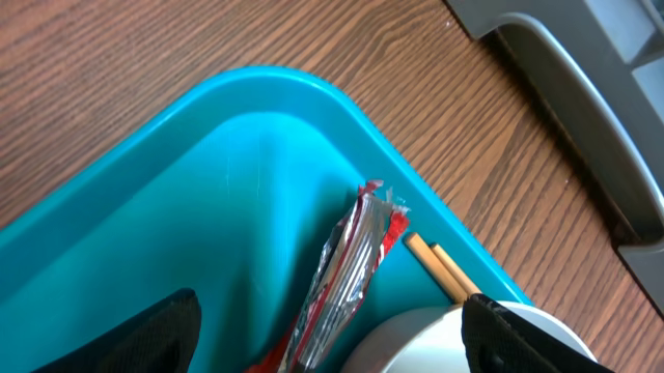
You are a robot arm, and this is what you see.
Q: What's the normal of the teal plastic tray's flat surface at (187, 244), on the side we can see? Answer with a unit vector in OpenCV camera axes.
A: [0.28, -0.09, -0.96]
